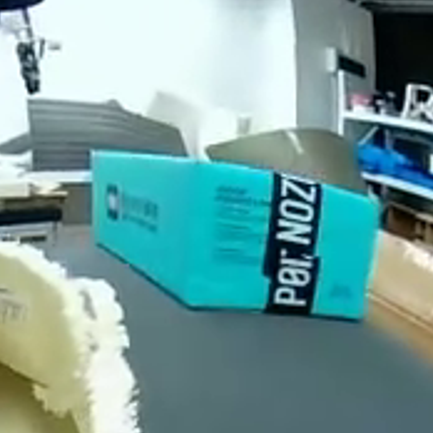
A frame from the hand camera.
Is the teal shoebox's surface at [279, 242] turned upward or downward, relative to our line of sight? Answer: Downward
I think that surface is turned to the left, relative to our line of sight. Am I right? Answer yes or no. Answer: No
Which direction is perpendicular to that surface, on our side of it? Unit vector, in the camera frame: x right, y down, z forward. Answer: x=0.47, y=0.11, z=-0.88
